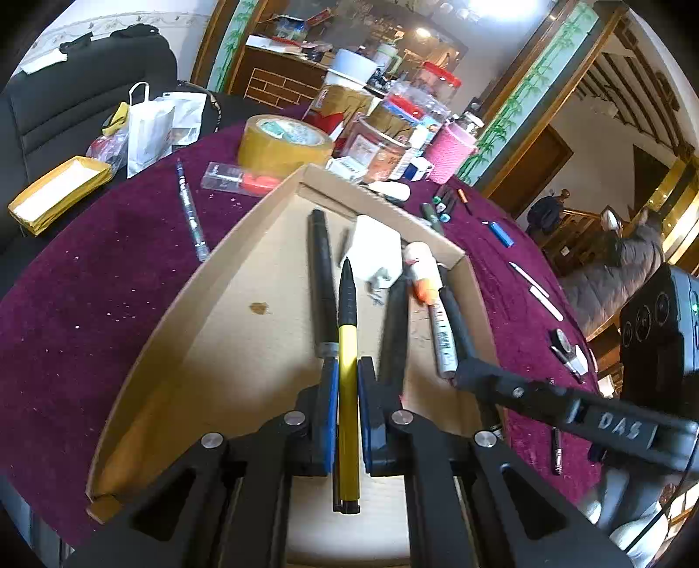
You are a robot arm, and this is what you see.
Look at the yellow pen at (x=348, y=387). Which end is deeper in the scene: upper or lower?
Upper.
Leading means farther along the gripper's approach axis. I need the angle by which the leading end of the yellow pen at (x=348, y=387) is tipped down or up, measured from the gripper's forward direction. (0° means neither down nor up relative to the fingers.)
Up by 30 degrees.
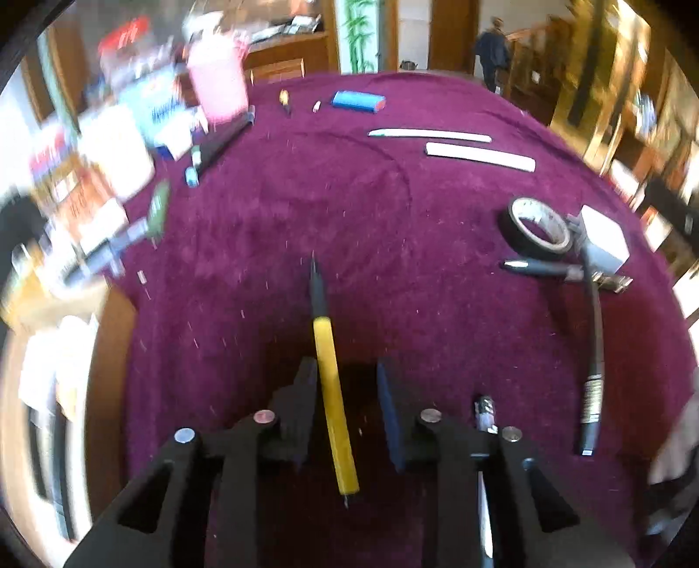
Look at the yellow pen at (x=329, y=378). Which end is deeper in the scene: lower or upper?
Upper.
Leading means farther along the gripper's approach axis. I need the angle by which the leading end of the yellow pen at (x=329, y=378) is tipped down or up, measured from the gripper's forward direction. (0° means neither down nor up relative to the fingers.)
Up by 41 degrees.
